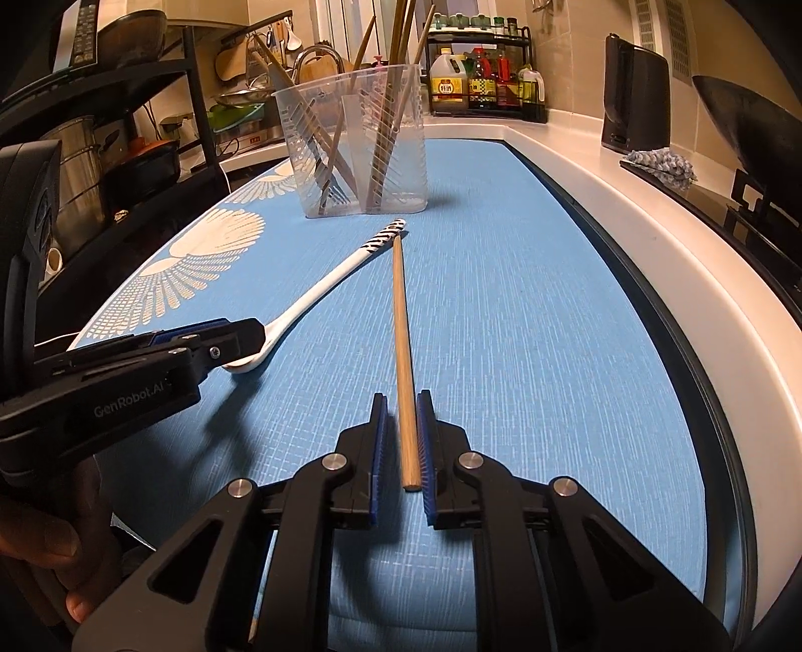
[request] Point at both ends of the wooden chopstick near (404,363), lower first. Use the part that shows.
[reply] (411,491) and (396,234)
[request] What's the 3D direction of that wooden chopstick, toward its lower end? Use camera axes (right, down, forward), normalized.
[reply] x=0.04, y=0.66, z=-0.75
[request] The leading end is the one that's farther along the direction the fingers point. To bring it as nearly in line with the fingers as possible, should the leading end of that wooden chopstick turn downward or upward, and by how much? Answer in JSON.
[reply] {"turn": "down", "degrees": 27}
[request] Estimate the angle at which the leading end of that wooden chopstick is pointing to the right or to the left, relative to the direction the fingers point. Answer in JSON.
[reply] {"direction": "left", "degrees": 2}
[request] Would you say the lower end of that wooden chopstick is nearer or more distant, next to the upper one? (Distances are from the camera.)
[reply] nearer
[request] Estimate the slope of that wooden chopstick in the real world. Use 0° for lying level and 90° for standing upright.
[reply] 0 degrees
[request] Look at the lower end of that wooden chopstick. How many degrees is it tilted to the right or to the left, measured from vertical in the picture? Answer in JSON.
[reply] {"direction": "right", "degrees": 3}
